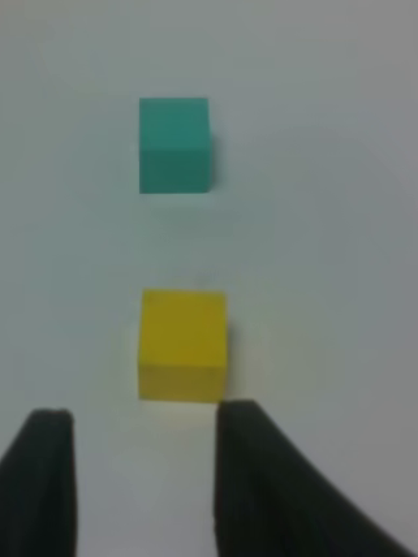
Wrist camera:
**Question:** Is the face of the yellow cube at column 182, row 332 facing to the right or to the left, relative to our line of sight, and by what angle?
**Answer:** To the right by 2 deg.

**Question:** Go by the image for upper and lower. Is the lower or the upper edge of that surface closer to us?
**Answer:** The lower edge.

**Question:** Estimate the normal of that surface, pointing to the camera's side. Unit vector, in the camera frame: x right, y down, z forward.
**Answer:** [0.05, -0.56, -0.83]

